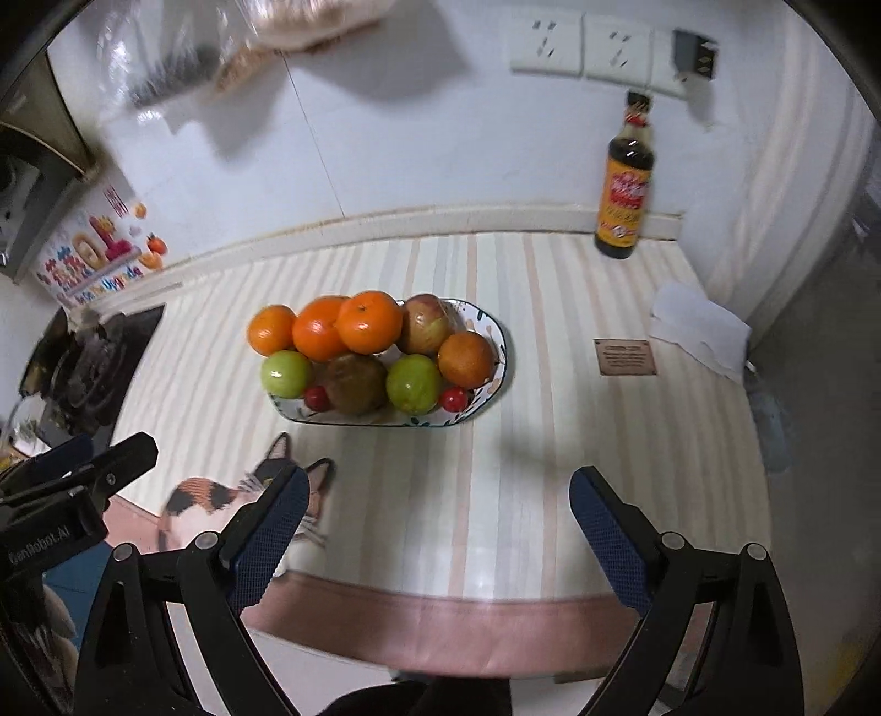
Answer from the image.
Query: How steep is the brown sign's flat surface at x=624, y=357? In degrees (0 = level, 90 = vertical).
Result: 0 deg
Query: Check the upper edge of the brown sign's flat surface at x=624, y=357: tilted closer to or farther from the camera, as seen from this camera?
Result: farther from the camera
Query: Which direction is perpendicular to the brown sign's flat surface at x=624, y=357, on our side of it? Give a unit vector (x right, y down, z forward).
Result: [-0.13, -0.54, -0.83]
